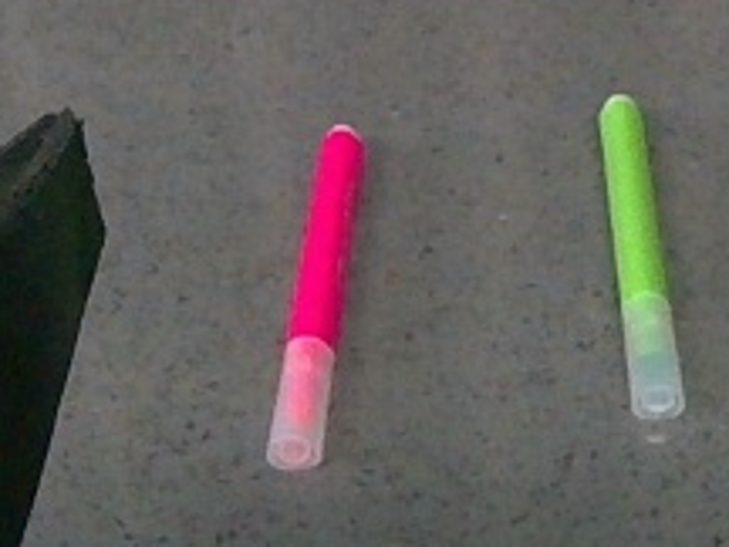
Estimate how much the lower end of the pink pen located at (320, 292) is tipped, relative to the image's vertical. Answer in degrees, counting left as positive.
10

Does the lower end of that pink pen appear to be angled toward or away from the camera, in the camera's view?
toward

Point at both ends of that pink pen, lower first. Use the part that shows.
(290, 469) and (348, 126)

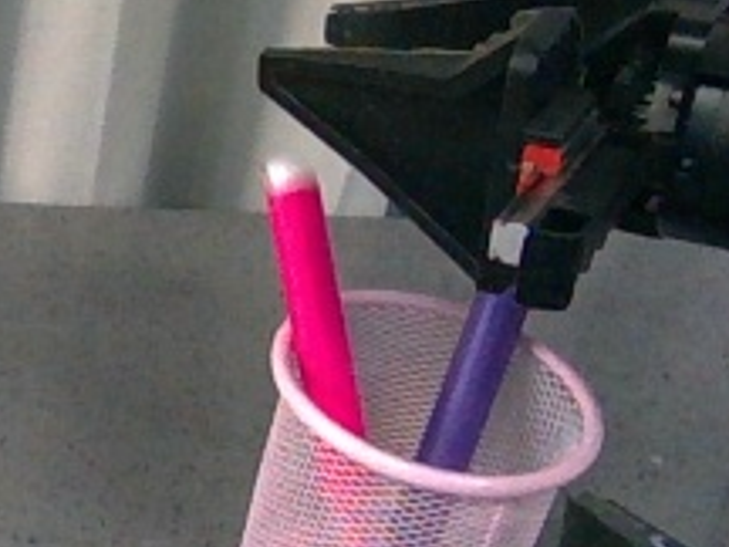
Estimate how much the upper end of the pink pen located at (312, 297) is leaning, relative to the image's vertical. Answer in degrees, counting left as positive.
11

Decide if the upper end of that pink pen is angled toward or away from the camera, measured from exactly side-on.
toward

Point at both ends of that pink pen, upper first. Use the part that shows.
(285, 158) and (340, 437)

